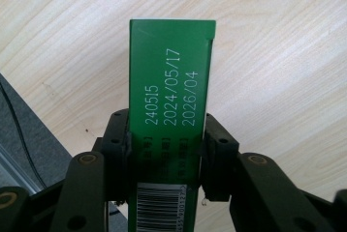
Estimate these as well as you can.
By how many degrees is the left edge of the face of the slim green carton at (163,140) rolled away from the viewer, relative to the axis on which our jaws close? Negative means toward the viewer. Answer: 2
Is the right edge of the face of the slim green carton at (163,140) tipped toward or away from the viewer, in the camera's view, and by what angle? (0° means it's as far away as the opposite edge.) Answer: 4 deg away.
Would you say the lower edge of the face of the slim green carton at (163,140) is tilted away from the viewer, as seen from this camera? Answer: Yes.
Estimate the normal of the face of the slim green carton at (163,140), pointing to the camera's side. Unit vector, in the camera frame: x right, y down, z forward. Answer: (0.11, 0.20, -0.97)
